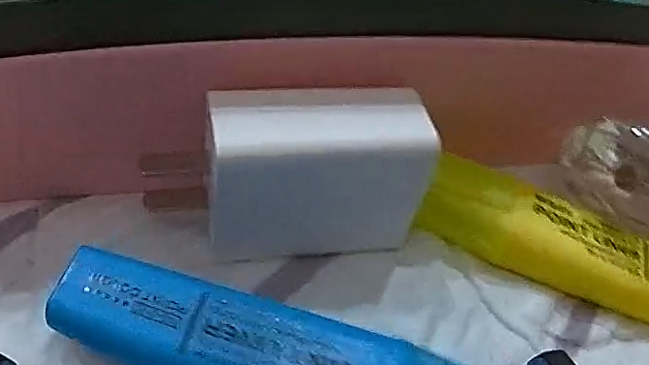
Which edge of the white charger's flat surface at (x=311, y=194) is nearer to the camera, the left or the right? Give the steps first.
Normal (right, down, forward): x=0.21, y=0.69, z=-0.69
Result: left
